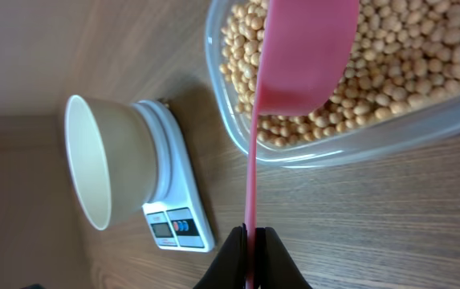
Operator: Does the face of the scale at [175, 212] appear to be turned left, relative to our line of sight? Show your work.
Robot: Normal (right, down, forward): x=-0.71, y=0.25, z=-0.66
Result: Yes.
